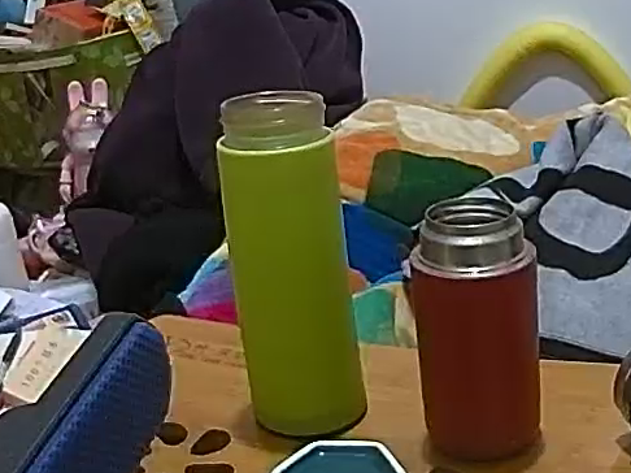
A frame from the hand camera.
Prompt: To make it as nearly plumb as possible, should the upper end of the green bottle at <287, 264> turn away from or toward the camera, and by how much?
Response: turn it 1 deg toward the camera

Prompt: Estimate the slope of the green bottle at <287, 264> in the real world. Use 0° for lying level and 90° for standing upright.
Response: 89 deg

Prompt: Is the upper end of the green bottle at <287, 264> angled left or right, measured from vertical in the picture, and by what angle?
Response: 7 deg left

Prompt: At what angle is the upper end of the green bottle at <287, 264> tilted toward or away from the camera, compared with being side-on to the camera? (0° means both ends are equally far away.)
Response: 22 deg toward

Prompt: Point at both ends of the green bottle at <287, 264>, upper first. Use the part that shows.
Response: <268, 91> and <313, 436>

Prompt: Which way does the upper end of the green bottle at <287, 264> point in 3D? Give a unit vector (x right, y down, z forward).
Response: (-0.10, -0.94, -0.34)

